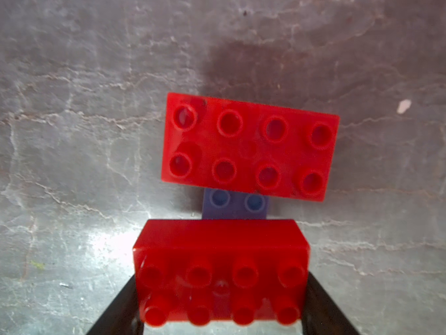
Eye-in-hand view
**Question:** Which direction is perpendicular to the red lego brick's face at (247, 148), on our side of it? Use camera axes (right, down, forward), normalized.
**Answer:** x=-0.01, y=0.20, z=-0.98

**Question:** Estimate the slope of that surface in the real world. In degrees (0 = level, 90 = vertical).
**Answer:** 1 deg

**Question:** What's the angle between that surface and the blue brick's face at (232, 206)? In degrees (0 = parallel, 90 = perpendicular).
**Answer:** 4 deg

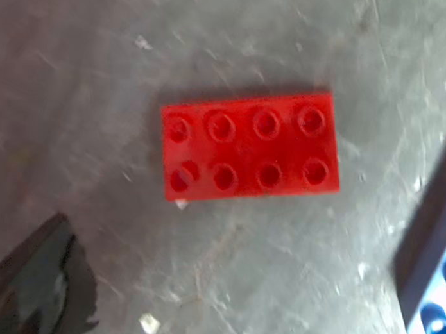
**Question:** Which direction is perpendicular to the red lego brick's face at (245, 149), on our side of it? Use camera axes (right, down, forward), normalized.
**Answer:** x=-0.27, y=0.26, z=-0.93

